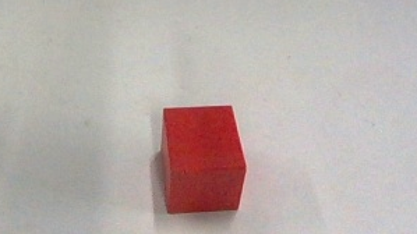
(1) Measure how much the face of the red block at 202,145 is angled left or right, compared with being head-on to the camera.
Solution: Right by 2°
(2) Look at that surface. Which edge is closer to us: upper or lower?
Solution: Lower
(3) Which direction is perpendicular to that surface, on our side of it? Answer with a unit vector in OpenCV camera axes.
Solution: x=0.03, y=-0.60, z=-0.80
